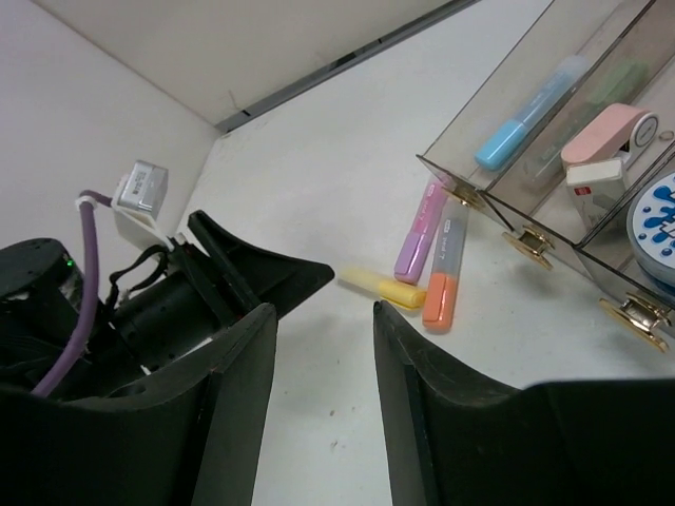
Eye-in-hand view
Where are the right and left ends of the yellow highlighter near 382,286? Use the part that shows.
423,303 and 341,269

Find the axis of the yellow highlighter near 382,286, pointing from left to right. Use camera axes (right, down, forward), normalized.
x=0.57, y=0.21, z=-0.80

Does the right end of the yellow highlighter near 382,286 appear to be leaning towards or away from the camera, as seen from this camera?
towards the camera

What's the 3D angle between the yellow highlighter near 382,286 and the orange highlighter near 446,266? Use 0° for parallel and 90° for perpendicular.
67 degrees

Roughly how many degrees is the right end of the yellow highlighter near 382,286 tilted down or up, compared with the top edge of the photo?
down by 23 degrees

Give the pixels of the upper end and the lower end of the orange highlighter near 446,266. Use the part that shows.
456,199 and 436,331

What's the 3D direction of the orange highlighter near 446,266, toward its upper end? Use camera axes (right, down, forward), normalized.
x=0.25, y=-0.86, z=0.45

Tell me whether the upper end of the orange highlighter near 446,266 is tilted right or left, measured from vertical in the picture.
right

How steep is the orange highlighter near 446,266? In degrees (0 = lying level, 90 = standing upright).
4 degrees

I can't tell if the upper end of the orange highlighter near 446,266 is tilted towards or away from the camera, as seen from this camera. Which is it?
away from the camera

